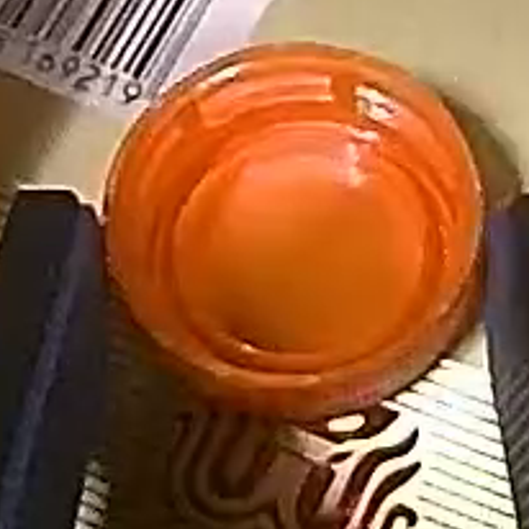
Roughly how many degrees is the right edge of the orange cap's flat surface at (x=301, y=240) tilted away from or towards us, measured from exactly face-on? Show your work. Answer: Normal (right, down, forward): [-0.10, -0.15, -0.98]
Result: towards by 4 degrees
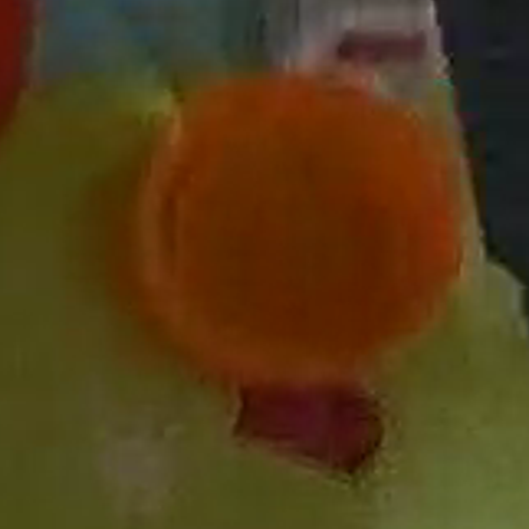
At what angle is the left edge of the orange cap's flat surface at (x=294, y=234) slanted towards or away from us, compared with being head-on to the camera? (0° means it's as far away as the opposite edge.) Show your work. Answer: Normal (right, down, forward): [0.25, -0.17, -0.95]
Result: towards by 15 degrees
